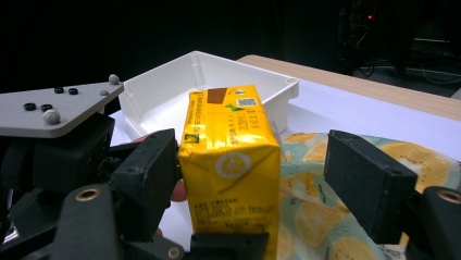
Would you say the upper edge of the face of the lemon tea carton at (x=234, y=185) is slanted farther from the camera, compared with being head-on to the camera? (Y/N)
N
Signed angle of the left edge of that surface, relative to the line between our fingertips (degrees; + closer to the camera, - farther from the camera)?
2
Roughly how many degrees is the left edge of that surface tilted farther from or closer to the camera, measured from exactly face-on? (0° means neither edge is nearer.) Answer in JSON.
{"direction": "closer", "degrees": 3}
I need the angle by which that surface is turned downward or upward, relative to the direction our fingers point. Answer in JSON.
{"direction": "down", "degrees": 6}
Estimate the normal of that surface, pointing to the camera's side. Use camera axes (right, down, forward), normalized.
x=0.03, y=0.40, z=-0.91
